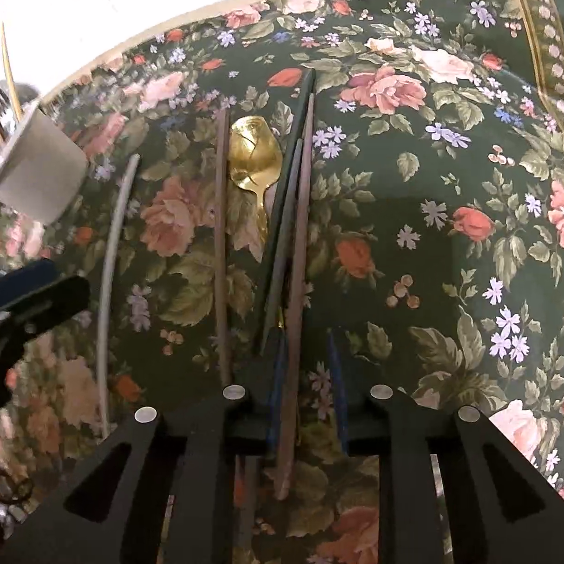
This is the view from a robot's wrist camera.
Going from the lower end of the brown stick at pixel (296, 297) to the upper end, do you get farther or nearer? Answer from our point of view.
farther
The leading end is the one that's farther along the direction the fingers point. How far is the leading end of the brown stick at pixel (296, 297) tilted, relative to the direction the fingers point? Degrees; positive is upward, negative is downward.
59
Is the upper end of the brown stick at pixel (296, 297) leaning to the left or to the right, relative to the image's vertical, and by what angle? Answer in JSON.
{"direction": "right", "degrees": 4}
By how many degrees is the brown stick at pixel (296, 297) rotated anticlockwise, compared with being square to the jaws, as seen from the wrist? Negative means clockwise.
-4
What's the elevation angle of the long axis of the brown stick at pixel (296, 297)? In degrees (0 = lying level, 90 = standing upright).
0°
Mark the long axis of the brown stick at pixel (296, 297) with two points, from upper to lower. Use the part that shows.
(311, 93) and (284, 500)
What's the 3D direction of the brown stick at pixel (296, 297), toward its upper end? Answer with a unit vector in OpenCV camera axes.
x=0.08, y=-0.97, z=0.23
